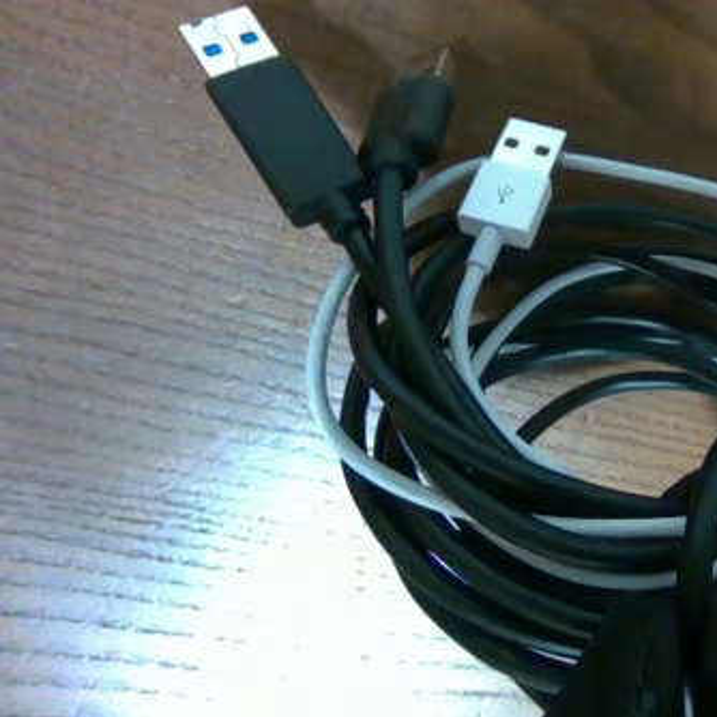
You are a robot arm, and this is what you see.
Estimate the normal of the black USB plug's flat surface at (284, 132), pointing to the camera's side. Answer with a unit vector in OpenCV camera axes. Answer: [-0.29, -0.19, -0.94]
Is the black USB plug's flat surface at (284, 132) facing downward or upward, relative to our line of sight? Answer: Up.
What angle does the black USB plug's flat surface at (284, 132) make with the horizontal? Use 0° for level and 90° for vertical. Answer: 26°.
